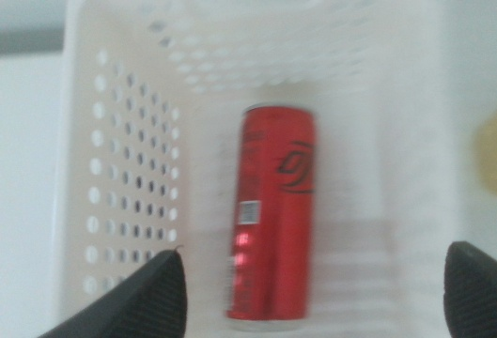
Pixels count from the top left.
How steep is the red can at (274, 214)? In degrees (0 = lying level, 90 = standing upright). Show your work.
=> Ends: upper (284, 106); lower (264, 329)
Axis, lower to upper (right, down, forward): [0.10, -0.98, 0.18]
Up: [-0.25, -0.18, -0.95]
Result: 1 degree
